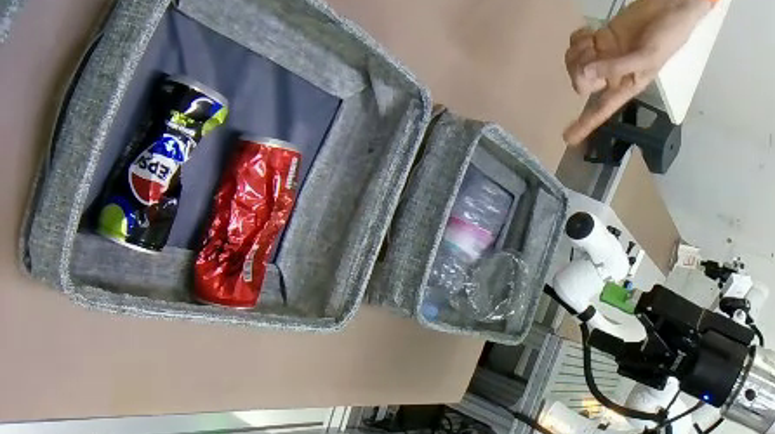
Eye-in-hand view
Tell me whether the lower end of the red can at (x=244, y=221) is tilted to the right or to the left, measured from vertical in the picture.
To the left.
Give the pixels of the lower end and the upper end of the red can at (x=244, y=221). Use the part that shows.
(x=220, y=306) and (x=273, y=139)
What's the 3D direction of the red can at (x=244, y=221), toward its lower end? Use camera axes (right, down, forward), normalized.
(-0.33, 0.94, 0.00)
